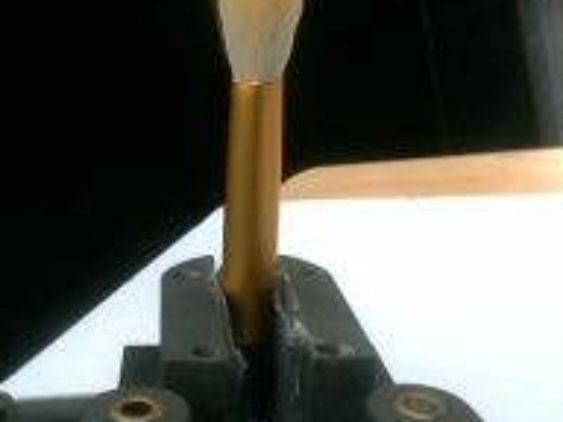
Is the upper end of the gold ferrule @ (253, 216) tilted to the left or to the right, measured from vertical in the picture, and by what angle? 2 degrees right
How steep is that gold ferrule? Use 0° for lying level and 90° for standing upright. 61 degrees
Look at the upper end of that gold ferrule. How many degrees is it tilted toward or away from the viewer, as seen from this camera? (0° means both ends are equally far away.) 6 degrees toward
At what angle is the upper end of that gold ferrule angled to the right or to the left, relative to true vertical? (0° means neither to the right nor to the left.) 26 degrees right
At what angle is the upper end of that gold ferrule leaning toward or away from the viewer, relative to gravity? 15 degrees away
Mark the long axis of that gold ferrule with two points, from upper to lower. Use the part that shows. (257, 80) and (248, 344)
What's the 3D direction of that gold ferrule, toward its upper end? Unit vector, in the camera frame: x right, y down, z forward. [0.04, -1.00, -0.09]
